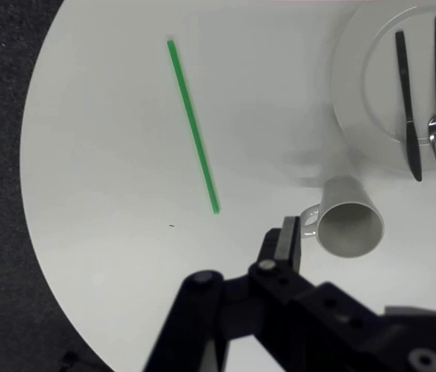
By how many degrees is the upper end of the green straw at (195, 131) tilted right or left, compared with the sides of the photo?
Left by 15 degrees

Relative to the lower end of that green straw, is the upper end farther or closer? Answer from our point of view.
Closer

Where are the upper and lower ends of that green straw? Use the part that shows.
(170, 39) and (218, 213)

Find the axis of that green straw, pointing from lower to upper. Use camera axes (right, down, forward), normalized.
[-0.23, -0.89, -0.39]

